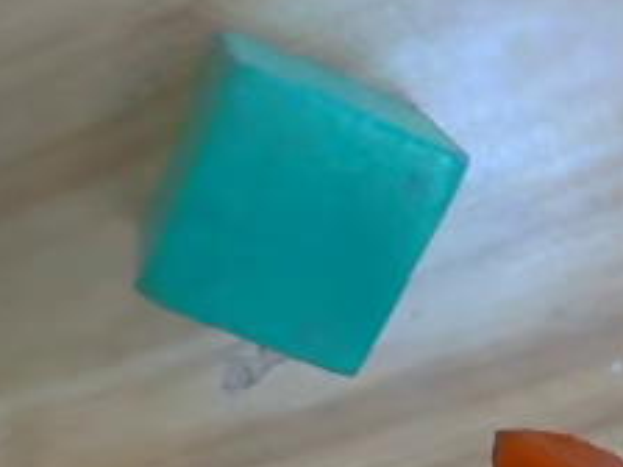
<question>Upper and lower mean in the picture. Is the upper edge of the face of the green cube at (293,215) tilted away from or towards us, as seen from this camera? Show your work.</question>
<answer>Normal (right, down, forward): (0.11, 0.28, -0.95)
Result: Towards us.</answer>
